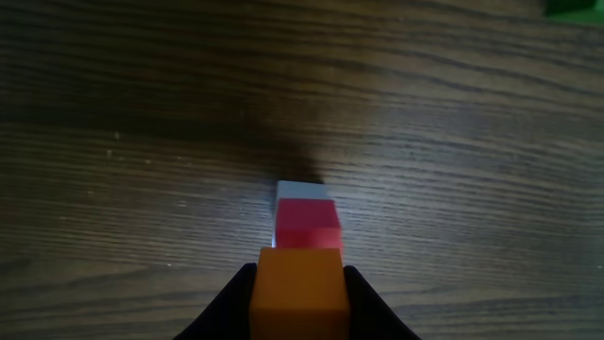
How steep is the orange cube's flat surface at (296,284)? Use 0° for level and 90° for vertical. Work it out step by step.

Normal (right, down, forward): [0.02, -0.88, -0.47]
Up: [0.03, 0.32, -0.95]
Result: 80 degrees

